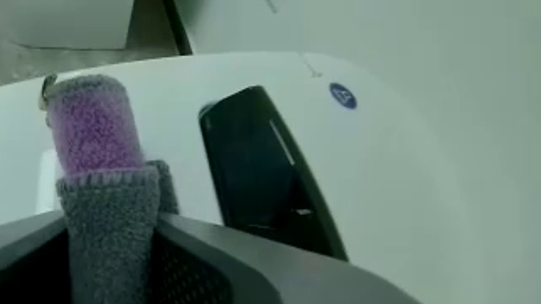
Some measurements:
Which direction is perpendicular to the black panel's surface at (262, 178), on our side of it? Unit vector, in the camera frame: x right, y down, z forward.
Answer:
[0.01, -0.24, -0.97]
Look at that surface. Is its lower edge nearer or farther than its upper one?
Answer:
nearer
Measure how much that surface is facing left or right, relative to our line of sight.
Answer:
left by 1°
